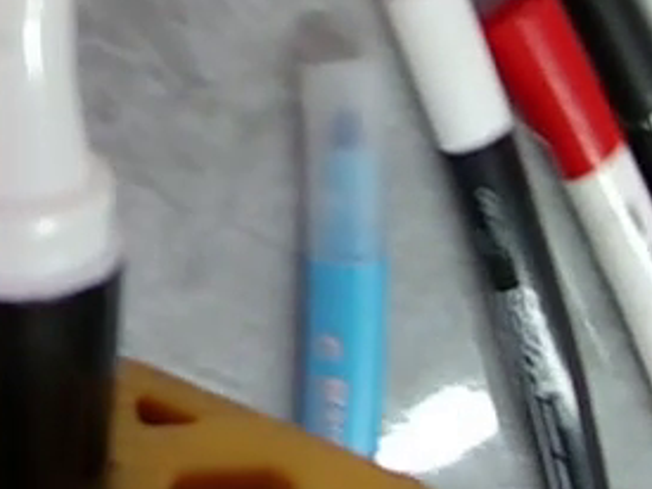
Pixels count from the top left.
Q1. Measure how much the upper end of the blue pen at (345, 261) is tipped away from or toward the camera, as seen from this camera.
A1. 11 deg toward the camera

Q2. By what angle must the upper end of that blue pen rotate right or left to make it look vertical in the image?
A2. 0 deg

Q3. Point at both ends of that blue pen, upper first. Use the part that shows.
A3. (339, 60) and (340, 458)

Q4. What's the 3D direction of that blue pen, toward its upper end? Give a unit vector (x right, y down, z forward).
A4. (-0.04, -0.99, -0.17)

